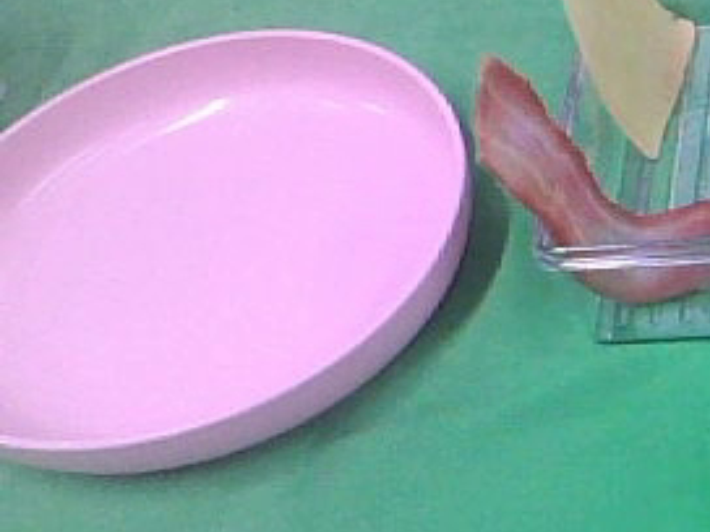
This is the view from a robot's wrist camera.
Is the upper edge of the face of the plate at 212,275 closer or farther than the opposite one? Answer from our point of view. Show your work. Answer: Normal (right, down, forward): [-0.36, -0.68, -0.64]
Result: Farther.
